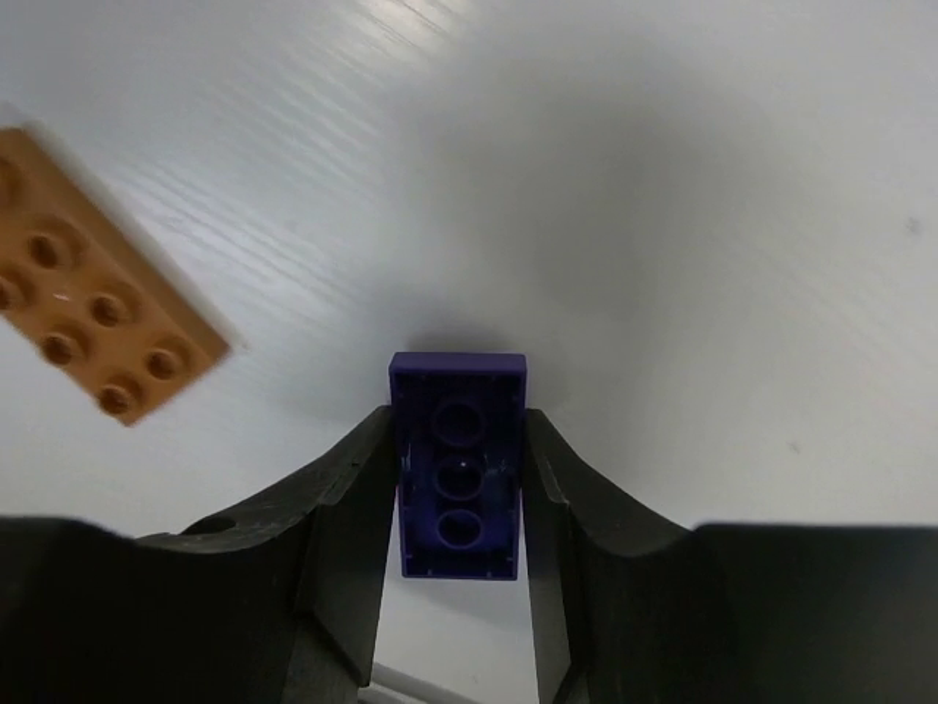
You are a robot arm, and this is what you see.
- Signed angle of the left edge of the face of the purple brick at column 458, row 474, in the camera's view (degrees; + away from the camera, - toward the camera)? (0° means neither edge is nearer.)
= 3
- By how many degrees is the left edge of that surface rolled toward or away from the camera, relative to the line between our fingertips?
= 0°
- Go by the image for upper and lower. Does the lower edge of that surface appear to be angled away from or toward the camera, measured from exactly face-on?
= away from the camera
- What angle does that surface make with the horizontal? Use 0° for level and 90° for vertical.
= 6°
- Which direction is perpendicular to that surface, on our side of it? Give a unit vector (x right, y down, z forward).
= x=-0.03, y=0.34, z=-0.94
